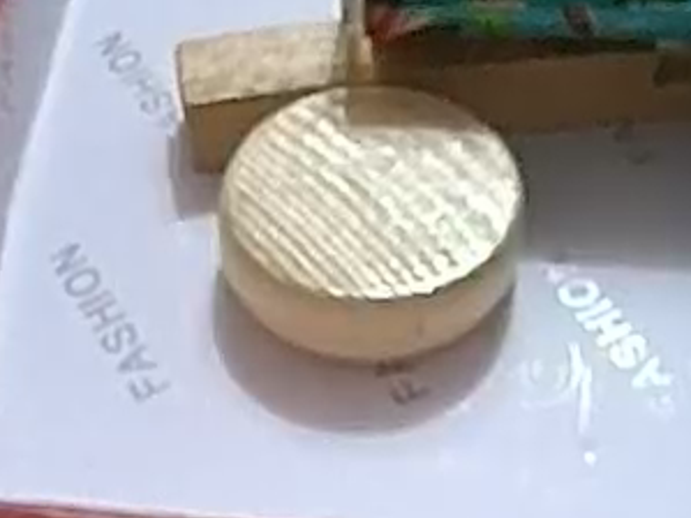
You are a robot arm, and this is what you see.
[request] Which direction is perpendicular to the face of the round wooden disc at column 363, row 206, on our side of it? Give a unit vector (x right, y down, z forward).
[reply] (-0.01, -0.59, -0.81)
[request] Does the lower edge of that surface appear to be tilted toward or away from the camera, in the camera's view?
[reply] toward
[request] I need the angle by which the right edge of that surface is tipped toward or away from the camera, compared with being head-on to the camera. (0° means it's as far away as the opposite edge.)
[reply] 0°
